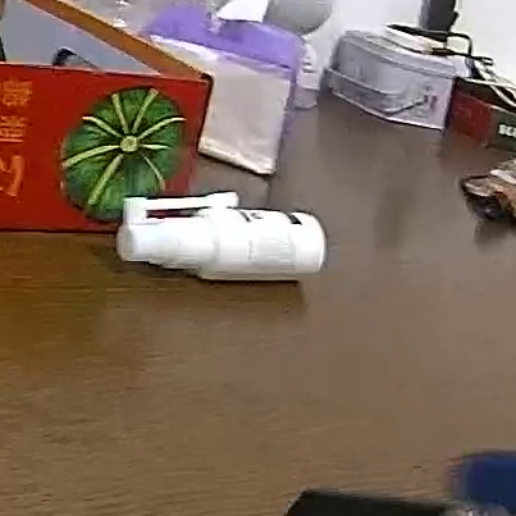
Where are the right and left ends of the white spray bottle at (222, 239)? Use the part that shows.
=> (327, 253) and (116, 227)
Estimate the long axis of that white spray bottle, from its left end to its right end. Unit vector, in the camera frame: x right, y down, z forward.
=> [0.85, 0.09, 0.52]
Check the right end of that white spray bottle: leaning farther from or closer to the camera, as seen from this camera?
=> farther
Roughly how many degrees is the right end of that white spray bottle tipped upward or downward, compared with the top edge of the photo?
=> 7 degrees down
